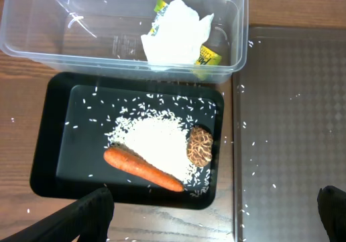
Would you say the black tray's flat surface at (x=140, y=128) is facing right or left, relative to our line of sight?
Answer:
left
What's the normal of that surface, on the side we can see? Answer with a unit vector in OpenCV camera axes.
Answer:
[-0.14, -0.12, -0.98]
